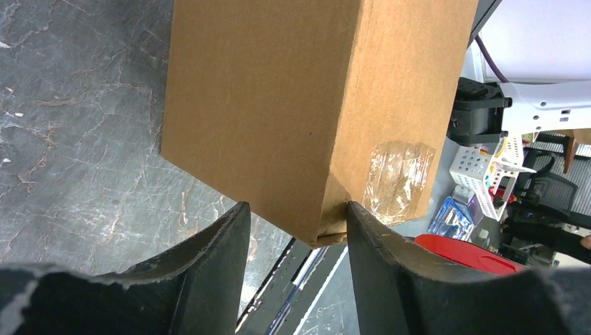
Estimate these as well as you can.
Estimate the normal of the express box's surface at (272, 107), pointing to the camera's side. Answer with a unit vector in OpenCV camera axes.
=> [-0.70, 0.04, -0.72]
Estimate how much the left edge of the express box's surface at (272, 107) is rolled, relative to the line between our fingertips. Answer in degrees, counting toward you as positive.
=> -43
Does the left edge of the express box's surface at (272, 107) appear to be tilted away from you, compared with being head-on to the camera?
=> Yes
